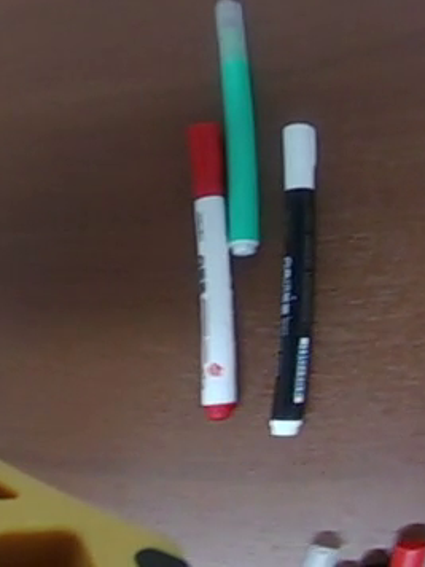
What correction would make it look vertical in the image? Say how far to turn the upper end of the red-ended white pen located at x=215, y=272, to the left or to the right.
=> Turn it right by 3°
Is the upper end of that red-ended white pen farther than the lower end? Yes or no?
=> Yes
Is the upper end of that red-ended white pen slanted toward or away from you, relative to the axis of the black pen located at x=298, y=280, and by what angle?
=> Away by 2°
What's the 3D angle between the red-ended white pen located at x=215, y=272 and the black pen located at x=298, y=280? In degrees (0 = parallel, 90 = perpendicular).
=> 7°
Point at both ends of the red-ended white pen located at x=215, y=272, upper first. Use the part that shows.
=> x=201, y=123 and x=218, y=419
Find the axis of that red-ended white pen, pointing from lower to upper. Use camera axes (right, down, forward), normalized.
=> (-0.08, -0.99, 0.15)
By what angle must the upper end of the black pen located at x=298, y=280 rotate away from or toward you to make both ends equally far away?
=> Turn it toward me by 7°
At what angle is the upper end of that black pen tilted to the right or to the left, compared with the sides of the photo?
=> Right by 2°
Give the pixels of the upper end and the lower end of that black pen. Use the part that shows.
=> x=296, y=123 and x=285, y=435
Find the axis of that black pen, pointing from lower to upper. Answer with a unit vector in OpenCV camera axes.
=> (0.03, -0.99, 0.11)
